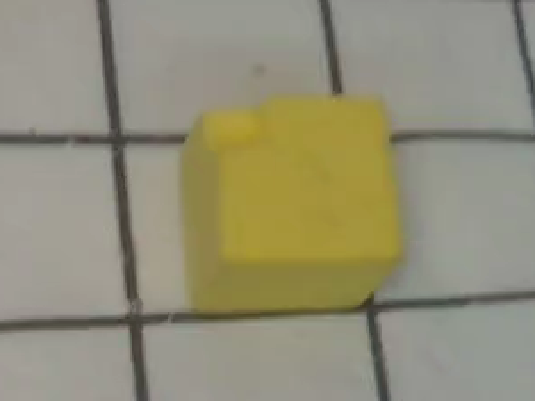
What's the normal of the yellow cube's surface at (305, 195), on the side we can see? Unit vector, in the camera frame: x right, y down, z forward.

(0.20, -0.35, -0.91)

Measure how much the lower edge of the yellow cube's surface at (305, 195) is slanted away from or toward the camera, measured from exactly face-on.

toward by 21 degrees

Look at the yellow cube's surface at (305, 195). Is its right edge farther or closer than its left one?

farther

